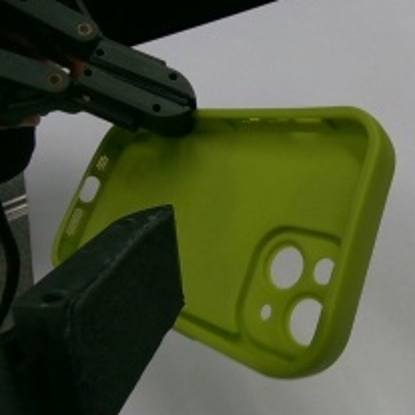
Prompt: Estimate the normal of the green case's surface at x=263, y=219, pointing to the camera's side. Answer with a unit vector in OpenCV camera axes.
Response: (-0.72, -0.30, -0.62)

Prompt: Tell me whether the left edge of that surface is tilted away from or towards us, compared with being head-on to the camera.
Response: away from us

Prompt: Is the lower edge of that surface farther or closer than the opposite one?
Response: closer

